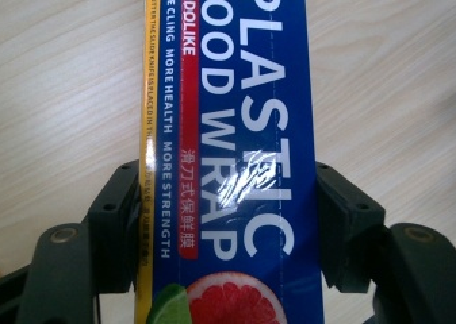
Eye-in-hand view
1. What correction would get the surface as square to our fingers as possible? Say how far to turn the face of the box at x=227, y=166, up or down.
turn it down by 29°
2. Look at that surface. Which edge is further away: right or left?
right
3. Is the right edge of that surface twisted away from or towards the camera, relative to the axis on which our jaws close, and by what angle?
away by 4°
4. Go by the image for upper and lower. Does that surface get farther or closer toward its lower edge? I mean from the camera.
closer
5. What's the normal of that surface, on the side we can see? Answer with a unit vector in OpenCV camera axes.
(0.19, -0.20, -0.96)
